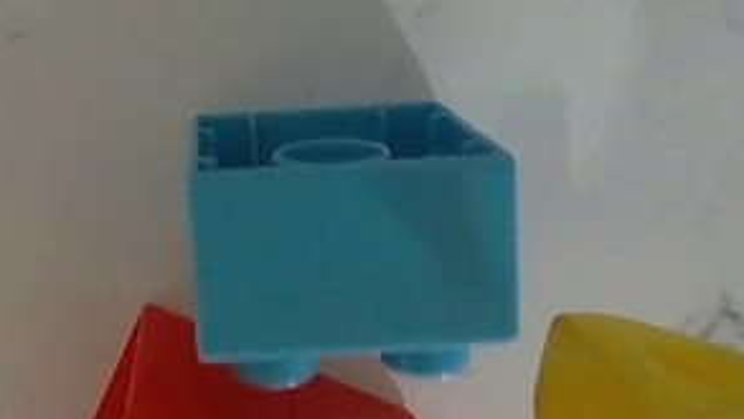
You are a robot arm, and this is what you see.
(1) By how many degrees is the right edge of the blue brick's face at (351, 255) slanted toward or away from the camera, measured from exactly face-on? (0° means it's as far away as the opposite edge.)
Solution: 8 degrees away
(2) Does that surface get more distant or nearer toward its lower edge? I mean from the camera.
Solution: more distant
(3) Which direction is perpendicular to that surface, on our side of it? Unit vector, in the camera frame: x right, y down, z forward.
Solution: (0.15, 0.25, -0.96)
